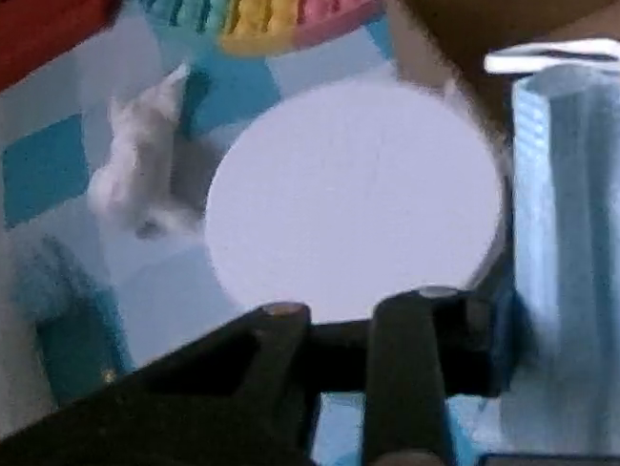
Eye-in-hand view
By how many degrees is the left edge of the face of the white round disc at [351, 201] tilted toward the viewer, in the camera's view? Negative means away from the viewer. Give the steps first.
Normal (right, down, forward): x=-0.23, y=-0.49, z=-0.84
Result: -12
